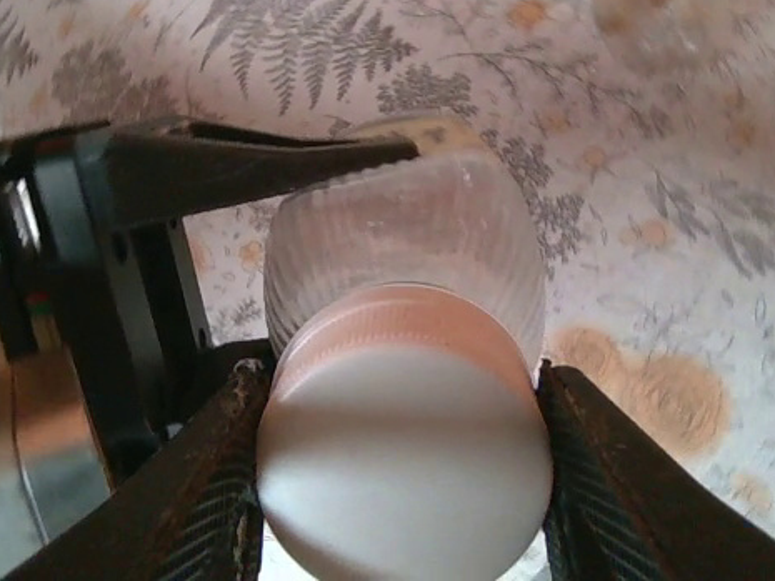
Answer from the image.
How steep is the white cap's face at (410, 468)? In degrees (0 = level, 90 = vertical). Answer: 25°.
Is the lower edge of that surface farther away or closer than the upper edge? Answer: Farther away.
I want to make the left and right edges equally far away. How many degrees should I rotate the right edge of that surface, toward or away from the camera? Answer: 0°.
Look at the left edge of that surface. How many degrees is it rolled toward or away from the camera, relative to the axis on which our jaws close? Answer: 1° away.
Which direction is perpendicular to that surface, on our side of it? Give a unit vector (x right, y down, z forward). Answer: [-0.03, 0.21, -0.98]
